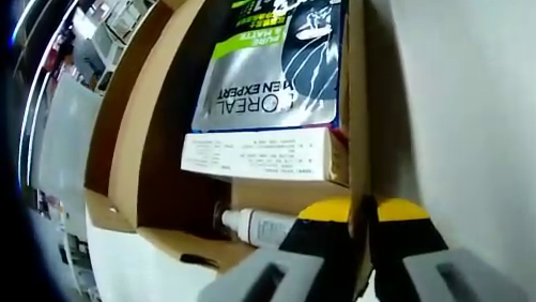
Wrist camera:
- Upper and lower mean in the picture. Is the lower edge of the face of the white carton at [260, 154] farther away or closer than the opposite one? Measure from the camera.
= closer
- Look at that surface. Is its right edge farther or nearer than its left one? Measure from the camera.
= nearer
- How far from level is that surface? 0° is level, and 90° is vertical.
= 1°
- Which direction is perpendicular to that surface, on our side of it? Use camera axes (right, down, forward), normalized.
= (-0.53, -0.27, -0.80)
